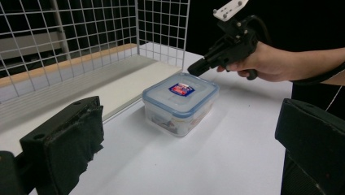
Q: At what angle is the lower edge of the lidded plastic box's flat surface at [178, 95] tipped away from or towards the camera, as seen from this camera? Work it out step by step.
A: Normal (right, down, forward): [0.09, -0.83, -0.55]
Result: Towards the camera by 57°.
